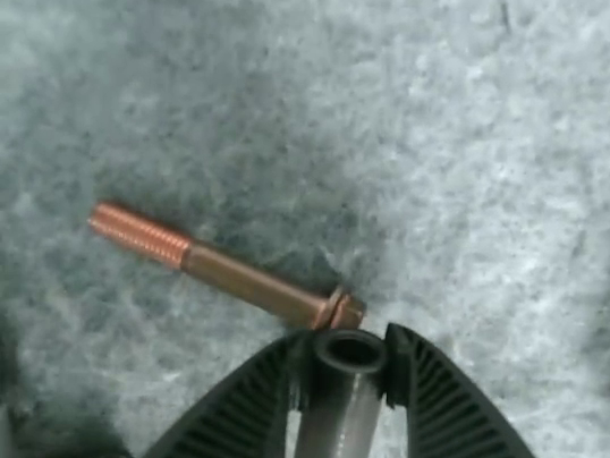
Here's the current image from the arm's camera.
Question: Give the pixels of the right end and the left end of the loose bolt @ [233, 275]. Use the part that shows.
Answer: [357, 330] and [91, 214]

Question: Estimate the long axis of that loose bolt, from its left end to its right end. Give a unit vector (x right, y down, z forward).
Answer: (0.90, 0.39, -0.19)

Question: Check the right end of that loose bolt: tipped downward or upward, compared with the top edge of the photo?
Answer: down

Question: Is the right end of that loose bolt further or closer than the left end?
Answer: closer

